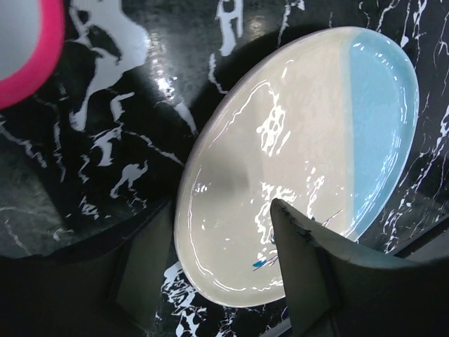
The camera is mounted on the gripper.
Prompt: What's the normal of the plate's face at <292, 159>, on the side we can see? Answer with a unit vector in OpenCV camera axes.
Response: [0.46, 0.42, -0.78]

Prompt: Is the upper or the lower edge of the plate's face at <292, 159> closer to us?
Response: upper

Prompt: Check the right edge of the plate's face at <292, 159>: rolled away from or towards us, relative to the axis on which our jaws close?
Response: away

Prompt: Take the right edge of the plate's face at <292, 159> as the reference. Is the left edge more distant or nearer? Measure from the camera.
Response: nearer

